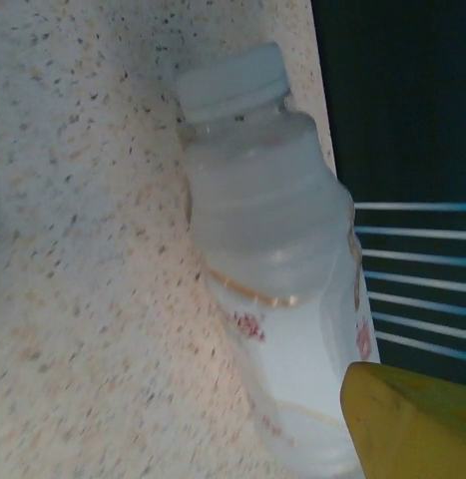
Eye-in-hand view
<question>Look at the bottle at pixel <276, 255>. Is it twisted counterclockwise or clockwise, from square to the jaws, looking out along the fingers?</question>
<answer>counterclockwise</answer>
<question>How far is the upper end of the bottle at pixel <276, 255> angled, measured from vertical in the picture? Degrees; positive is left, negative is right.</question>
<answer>13</answer>
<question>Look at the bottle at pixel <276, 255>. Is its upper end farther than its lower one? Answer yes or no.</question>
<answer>no</answer>
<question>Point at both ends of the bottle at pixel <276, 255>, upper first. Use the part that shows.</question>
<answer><229, 57> and <326, 478></answer>
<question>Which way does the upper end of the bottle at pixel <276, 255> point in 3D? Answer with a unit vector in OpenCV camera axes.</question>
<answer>(-0.23, -0.91, -0.34)</answer>
